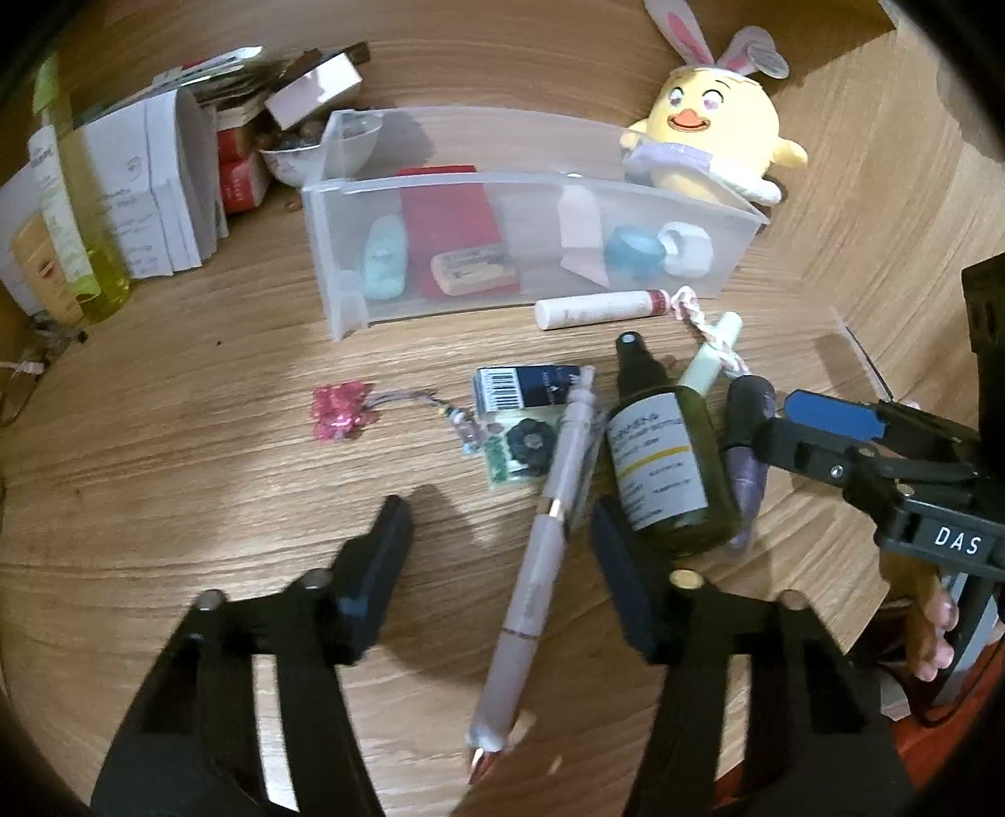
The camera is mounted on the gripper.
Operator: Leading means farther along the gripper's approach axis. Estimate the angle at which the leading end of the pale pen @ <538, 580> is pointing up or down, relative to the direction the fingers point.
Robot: Up by 45°
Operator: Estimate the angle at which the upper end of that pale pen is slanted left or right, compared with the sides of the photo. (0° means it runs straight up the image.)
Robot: Right by 17°
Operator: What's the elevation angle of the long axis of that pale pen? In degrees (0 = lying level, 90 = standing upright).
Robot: 8°
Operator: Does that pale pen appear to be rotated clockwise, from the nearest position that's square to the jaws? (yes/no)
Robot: Yes
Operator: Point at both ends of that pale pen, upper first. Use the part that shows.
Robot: <592, 368> and <466, 781>
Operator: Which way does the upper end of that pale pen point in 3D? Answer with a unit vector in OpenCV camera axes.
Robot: [0.30, -0.83, 0.47]
